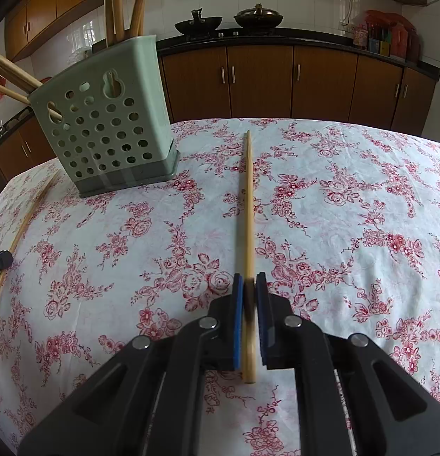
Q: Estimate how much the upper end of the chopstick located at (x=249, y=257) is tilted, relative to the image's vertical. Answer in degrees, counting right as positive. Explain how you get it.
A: Ends: upper (x=249, y=130); lower (x=249, y=383)
Result: 0
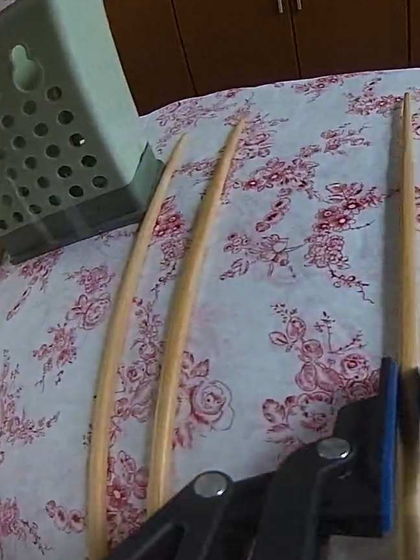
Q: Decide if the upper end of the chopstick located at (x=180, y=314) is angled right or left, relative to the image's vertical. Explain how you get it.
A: Ends: upper (x=240, y=118); lower (x=158, y=518)
Result: Right.
